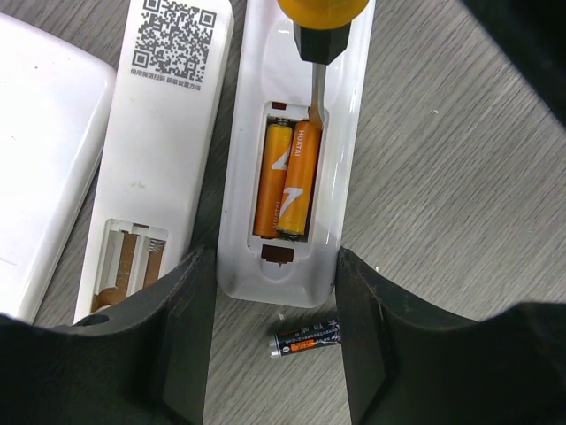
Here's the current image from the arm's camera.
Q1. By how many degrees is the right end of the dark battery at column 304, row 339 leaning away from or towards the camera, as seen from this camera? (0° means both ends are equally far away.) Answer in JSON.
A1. {"direction": "away", "degrees": 7}

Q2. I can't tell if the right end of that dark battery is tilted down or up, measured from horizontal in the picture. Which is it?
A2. up

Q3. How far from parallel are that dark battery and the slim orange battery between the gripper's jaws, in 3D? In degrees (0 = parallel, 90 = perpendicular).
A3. 71 degrees

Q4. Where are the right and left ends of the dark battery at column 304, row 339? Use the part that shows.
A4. column 340, row 331 and column 269, row 348

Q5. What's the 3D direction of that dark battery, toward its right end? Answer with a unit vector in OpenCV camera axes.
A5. (0.97, -0.18, 0.14)

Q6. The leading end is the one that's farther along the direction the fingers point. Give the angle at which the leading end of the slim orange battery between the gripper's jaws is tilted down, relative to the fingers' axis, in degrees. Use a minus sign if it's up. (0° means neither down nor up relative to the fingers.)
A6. -44

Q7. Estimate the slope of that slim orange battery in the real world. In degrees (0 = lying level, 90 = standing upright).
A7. 2 degrees

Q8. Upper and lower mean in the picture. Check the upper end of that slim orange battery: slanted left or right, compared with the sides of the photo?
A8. right

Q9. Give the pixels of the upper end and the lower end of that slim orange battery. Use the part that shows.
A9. column 282, row 119 and column 262, row 237

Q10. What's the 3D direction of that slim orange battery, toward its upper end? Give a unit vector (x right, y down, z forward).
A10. (0.17, -0.98, -0.06)

